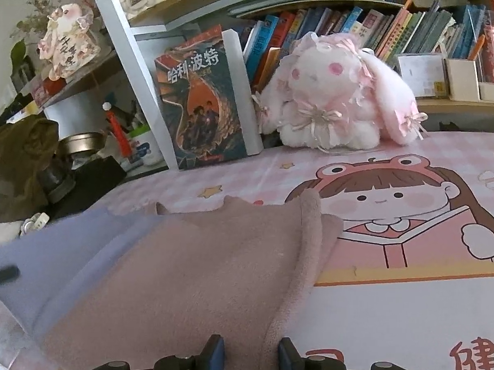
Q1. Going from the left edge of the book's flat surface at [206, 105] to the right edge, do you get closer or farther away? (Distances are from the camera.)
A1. closer

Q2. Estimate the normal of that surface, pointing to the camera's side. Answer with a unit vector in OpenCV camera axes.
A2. [-0.57, 0.24, -0.78]

